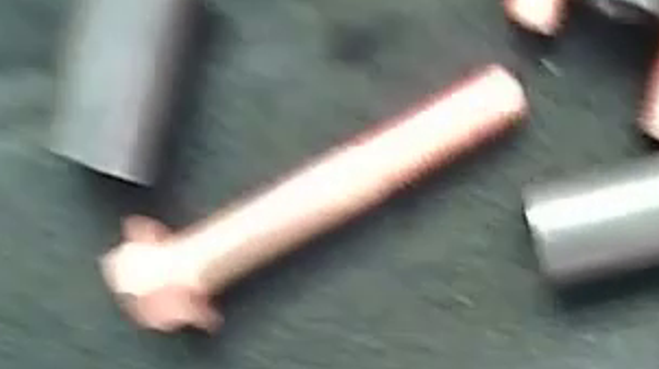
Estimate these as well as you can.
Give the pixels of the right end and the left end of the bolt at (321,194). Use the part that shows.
(520,83) and (119,307)
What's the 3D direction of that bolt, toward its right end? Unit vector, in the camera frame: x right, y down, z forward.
(0.87, -0.49, -0.09)
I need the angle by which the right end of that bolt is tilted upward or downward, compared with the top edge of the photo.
Upward by 29°.
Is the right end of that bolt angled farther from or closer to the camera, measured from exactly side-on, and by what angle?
Closer to the camera by 6°.
